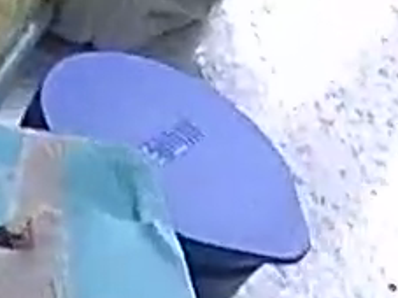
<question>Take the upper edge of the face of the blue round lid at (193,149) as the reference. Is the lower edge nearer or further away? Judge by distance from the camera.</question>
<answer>nearer</answer>
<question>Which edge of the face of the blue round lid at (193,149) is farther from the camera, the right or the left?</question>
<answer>right</answer>
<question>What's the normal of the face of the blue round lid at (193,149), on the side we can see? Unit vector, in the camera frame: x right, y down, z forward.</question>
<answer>x=0.43, y=-0.66, z=-0.61</answer>
